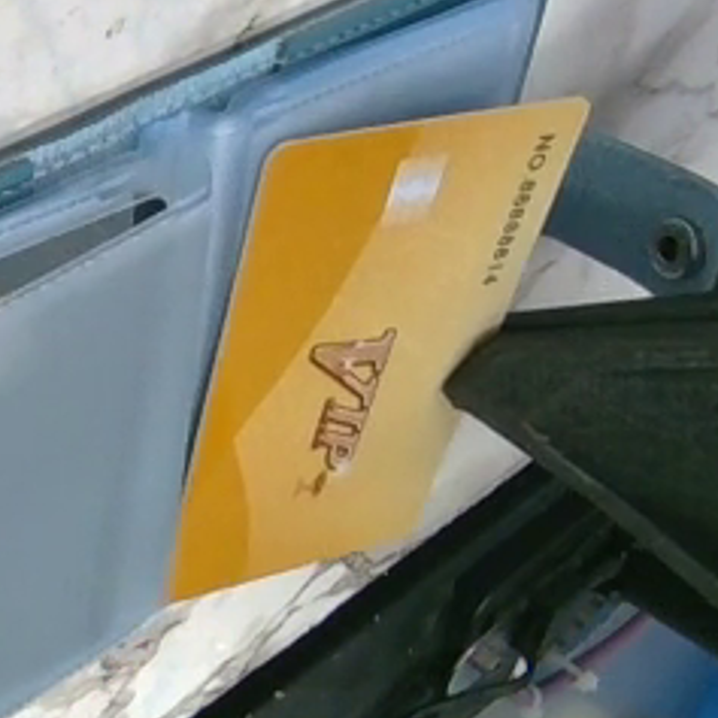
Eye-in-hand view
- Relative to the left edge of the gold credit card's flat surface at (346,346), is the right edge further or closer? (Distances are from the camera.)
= Further
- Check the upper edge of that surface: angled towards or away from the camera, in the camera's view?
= Towards the camera
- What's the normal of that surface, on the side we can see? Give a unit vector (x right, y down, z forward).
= (0.58, 0.56, -0.59)
